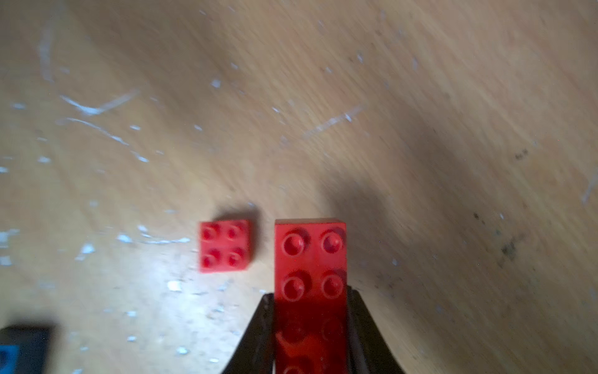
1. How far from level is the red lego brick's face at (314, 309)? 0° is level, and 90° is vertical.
2°
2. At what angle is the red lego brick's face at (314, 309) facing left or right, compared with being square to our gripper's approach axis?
right by 4°
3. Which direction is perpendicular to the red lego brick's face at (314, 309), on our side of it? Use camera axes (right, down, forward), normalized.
x=0.04, y=-0.11, z=-0.99
